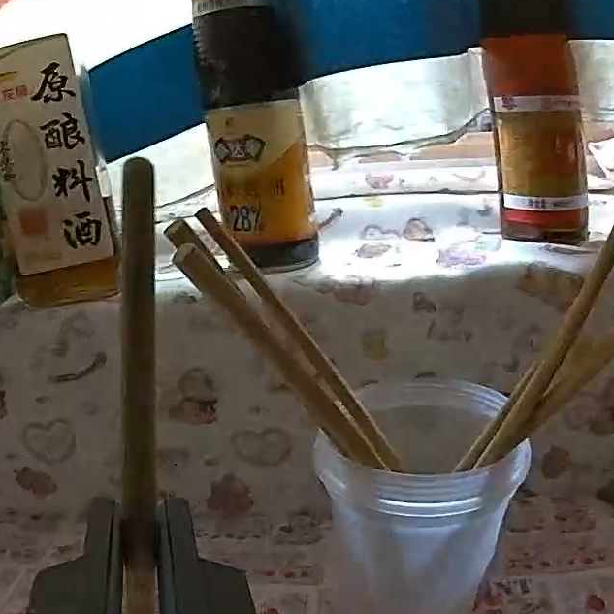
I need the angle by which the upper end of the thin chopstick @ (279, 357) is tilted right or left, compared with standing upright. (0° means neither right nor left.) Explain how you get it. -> Ends: upper (180, 246); lower (375, 471)
Axis, lower to upper (right, down, forward): x=-0.49, y=-0.63, z=-0.60
Up: x=-0.08, y=-0.96, z=-0.27
Result: 29° left
